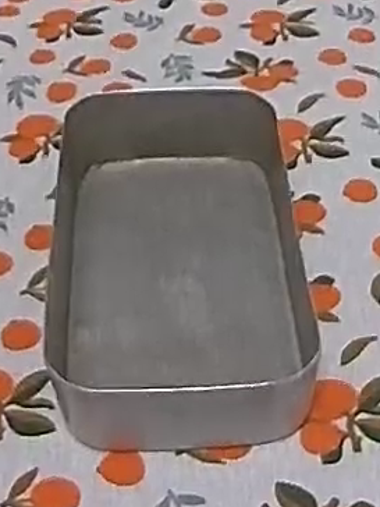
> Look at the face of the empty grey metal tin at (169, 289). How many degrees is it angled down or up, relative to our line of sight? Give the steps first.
Normal (right, down, forward): [-0.02, -0.66, -0.75]
Result: up by 39°
